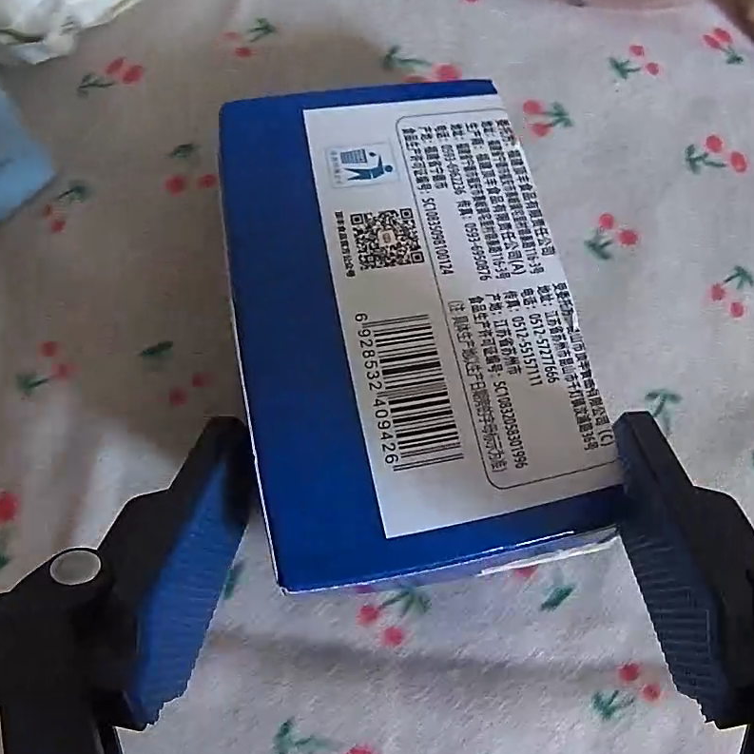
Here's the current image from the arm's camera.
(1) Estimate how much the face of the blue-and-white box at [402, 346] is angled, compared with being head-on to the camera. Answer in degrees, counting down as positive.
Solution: -17
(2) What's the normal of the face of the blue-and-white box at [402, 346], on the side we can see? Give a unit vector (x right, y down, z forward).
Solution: [0.08, -0.24, -0.97]
